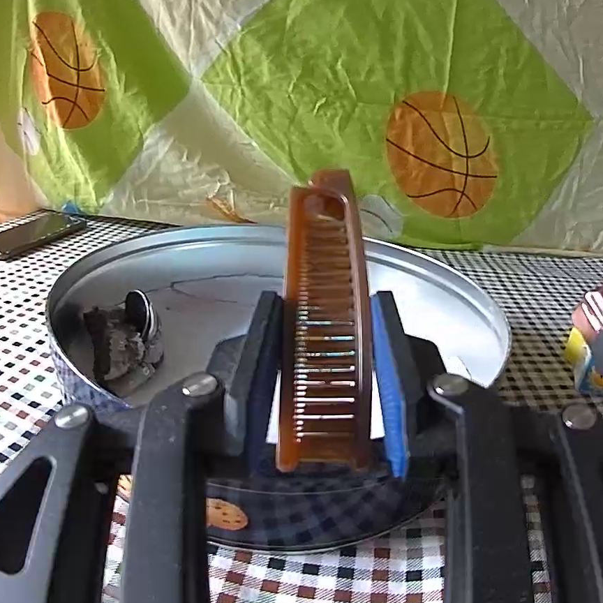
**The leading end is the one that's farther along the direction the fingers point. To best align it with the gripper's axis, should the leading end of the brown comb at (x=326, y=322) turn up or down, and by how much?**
Turn it down by 37 degrees

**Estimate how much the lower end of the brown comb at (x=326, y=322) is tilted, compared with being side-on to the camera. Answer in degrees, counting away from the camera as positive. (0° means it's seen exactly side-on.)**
-24

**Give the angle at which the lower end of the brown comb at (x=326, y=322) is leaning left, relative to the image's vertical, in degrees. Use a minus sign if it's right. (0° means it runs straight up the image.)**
-2

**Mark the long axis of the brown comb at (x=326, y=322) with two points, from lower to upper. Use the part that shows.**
(x=331, y=472) and (x=322, y=170)

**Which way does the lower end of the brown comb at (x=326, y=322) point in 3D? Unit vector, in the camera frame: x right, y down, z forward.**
x=0.00, y=0.92, z=-0.40

